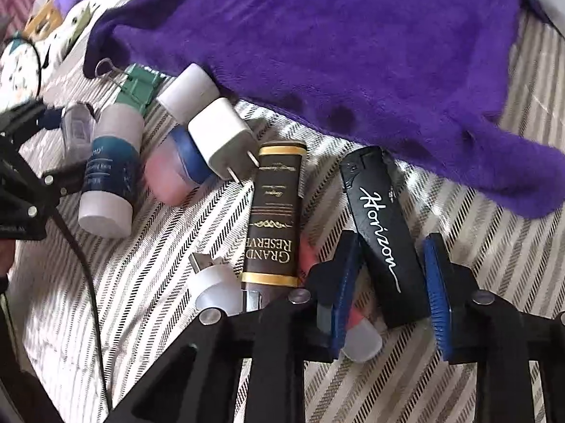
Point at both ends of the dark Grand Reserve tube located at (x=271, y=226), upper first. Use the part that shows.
(x=284, y=138) and (x=265, y=313)
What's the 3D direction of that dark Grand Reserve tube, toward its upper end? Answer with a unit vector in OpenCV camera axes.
(0.11, -0.94, 0.32)
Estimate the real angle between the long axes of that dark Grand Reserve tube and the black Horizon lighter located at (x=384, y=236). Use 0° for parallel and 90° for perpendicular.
14 degrees.
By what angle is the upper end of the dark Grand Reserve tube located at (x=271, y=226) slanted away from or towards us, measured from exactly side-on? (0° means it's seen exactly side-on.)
17 degrees away.
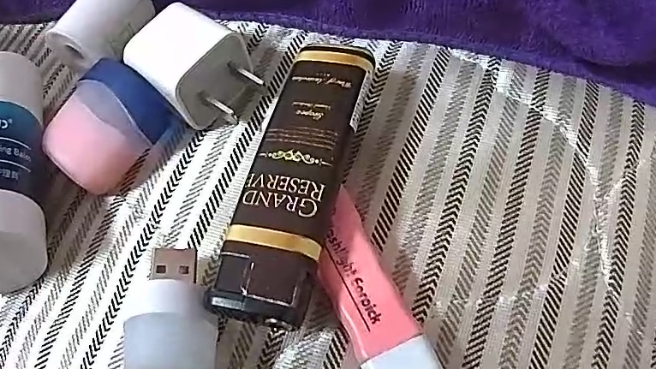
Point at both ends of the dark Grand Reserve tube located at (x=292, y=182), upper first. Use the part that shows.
(x=333, y=41) and (x=257, y=325)
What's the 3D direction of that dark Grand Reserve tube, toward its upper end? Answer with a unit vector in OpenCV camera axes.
(0.19, -0.85, 0.49)
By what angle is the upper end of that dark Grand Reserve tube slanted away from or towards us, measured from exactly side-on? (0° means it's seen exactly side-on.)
31 degrees away.
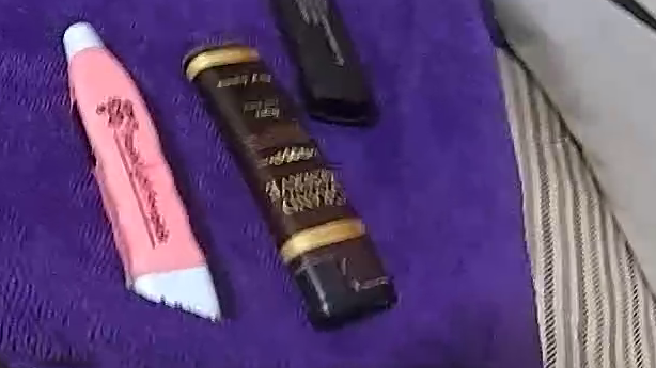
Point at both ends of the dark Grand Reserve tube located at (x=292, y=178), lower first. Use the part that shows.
(x=360, y=323) and (x=210, y=40)
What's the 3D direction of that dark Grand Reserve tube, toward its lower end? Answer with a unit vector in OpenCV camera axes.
(0.46, 0.79, -0.40)
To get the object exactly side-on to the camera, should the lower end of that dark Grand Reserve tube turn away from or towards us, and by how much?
Turn it 27 degrees away from us.
